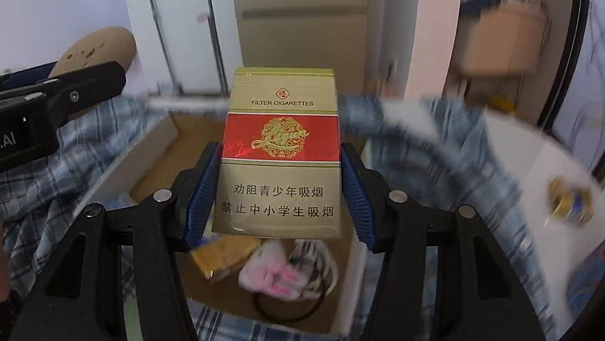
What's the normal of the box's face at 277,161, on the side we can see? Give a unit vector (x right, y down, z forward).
[0.04, -0.22, -0.97]

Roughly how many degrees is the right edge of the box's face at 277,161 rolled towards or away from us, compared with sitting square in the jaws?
3 deg towards.

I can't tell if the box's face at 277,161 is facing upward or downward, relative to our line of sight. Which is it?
Up.

